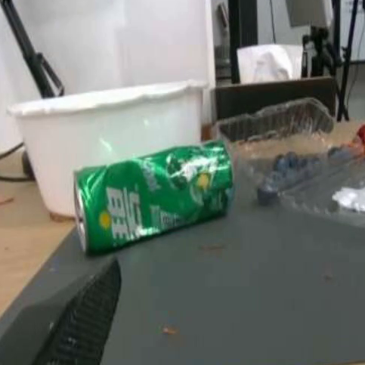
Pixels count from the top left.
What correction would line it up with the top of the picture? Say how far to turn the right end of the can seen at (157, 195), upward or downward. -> turn it down by 16 deg
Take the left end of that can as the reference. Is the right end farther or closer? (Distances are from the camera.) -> farther
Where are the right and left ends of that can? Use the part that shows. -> (233, 173) and (75, 219)
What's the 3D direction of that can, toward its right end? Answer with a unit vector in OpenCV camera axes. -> [0.94, -0.21, 0.28]
